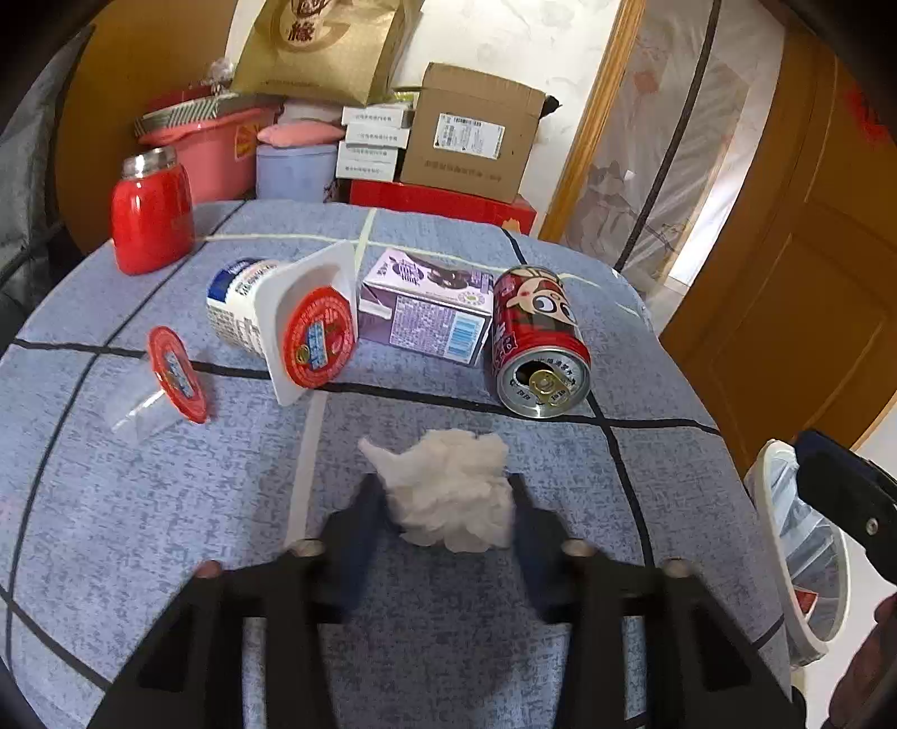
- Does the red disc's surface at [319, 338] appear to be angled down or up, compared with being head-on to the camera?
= Down
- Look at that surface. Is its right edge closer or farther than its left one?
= Farther
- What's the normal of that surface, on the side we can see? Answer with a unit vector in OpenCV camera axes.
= [0.91, 0.24, -0.33]
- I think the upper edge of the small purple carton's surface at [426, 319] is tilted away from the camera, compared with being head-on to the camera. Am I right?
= No
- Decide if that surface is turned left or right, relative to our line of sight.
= Left
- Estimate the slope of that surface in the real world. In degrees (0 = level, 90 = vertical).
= 87 deg
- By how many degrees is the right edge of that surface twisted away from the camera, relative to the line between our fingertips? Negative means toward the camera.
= -8
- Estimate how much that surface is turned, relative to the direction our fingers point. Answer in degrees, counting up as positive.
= -27
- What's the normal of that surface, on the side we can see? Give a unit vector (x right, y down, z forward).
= [-0.13, 0.60, -0.79]
